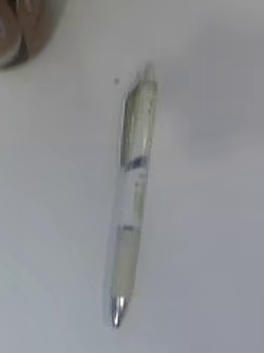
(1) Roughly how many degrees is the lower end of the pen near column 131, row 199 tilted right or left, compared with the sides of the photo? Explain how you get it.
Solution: Ends: lower column 118, row 328; upper column 144, row 66
Result: Left by 6 degrees.
